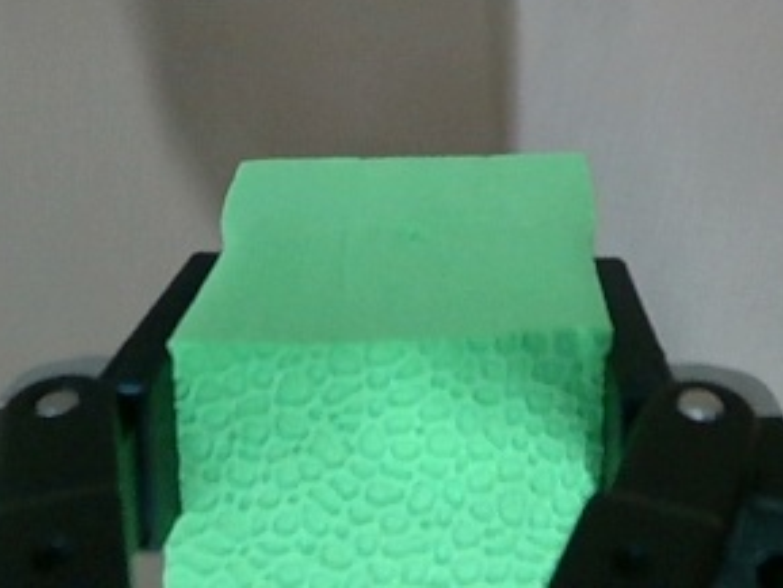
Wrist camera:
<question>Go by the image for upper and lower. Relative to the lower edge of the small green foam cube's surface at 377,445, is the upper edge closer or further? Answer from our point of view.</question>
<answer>Closer.</answer>
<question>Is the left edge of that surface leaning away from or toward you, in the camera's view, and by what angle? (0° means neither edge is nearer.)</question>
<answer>1 degree away from me.</answer>
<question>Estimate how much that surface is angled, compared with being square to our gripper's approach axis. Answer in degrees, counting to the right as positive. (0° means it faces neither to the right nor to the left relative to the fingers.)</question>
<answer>4</answer>
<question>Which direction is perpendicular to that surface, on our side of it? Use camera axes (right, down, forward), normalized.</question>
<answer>x=0.00, y=0.33, z=-0.94</answer>
